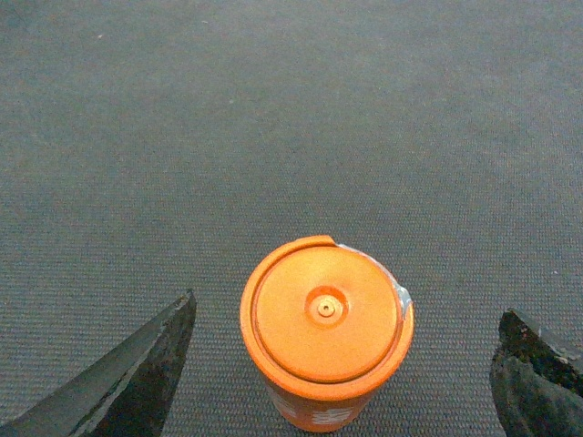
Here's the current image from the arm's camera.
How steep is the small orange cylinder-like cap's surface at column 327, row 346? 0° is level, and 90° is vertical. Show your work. Normal (right, down, forward): x=-0.01, y=-0.58, z=-0.82
Up: x=-0.02, y=-0.64, z=-0.77
Result: 5 degrees
